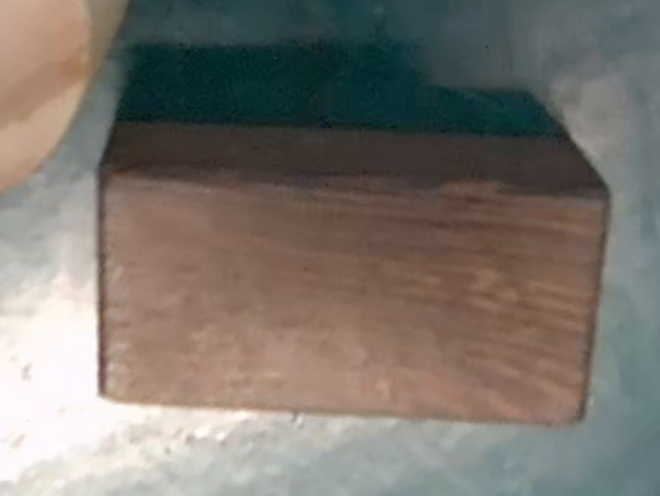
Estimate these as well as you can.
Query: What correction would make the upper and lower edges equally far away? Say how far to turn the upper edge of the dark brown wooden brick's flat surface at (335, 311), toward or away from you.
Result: turn it away from me by 31°
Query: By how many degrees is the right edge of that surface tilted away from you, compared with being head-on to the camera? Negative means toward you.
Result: 4
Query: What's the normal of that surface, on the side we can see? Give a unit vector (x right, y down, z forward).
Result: [0.06, 0.46, -0.88]
